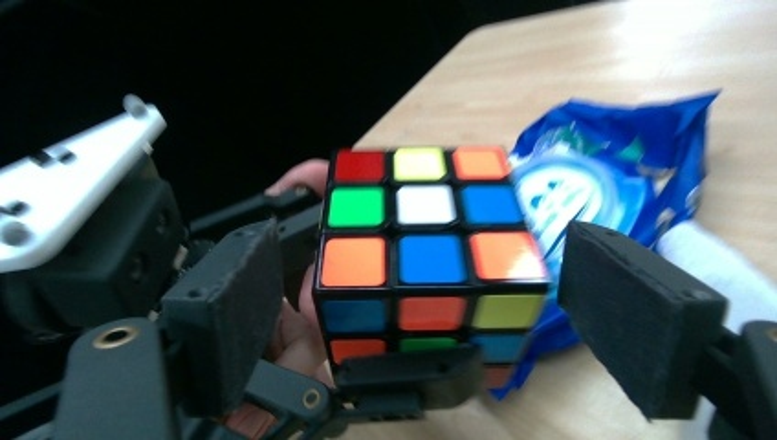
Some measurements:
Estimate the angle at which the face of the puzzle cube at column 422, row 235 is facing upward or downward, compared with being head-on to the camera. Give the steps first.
Normal (right, down, forward): [-0.02, -0.70, -0.72]
Result: 42 degrees upward
